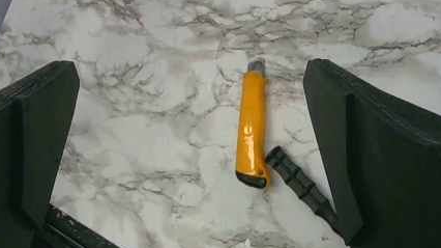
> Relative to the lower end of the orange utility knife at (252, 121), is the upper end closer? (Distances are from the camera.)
Nope.
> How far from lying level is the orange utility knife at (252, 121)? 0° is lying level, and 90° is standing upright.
5°.
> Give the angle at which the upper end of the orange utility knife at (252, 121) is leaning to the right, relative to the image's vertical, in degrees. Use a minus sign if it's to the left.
3
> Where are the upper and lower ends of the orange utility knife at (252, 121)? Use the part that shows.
(255, 60) and (249, 187)
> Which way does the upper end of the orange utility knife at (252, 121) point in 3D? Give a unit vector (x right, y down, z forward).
[0.08, -0.98, 0.19]
